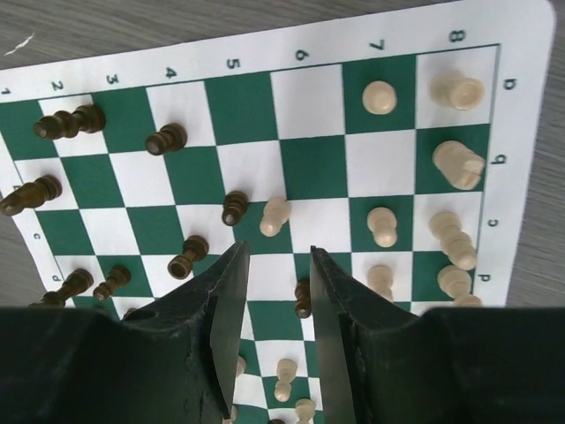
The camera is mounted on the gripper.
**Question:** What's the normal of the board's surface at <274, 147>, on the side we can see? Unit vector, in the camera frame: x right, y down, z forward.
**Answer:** (-0.17, 0.40, -0.90)

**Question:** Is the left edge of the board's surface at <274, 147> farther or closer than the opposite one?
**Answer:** Farther.

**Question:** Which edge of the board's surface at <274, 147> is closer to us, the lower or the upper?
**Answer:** Upper.

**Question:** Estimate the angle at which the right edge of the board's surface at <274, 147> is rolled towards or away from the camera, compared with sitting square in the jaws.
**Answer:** 9° towards.

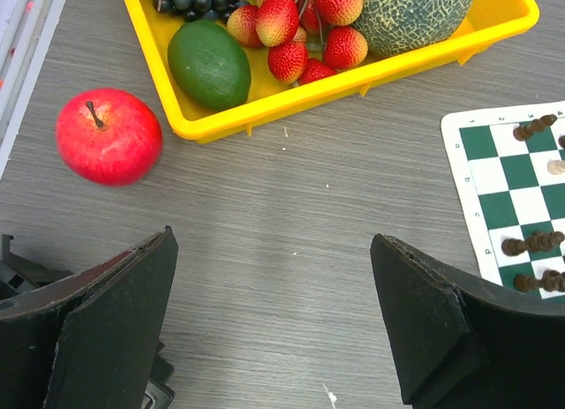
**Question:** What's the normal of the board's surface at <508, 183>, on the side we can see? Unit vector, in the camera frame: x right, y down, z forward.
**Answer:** (0.11, -0.21, -0.97)

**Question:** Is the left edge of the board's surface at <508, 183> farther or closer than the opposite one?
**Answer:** Closer.

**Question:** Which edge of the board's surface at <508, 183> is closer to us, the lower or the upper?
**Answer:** Lower.

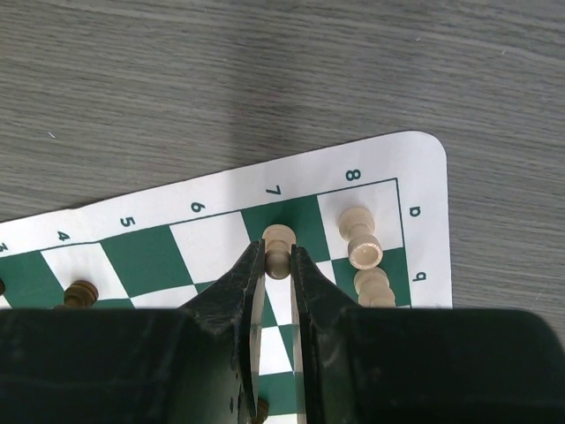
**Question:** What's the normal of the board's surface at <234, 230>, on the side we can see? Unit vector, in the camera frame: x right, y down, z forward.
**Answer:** (-0.04, 0.42, -0.91)

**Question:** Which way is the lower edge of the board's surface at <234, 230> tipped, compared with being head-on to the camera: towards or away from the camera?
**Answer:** Away.

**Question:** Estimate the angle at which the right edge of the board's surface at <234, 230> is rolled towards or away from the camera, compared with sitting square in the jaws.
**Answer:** 2° towards.

